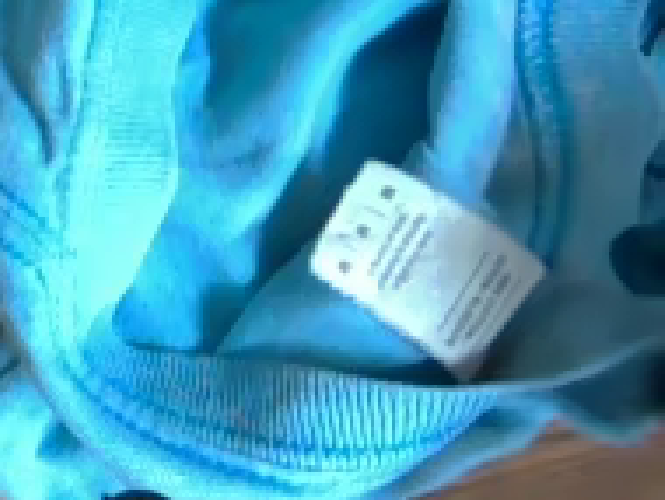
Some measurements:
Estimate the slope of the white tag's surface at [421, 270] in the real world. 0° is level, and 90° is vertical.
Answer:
25 deg
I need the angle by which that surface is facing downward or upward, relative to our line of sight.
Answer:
Downward by 9 deg
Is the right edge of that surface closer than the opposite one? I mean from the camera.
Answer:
No
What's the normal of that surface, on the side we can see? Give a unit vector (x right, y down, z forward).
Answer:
[0.29, 0.13, -0.95]
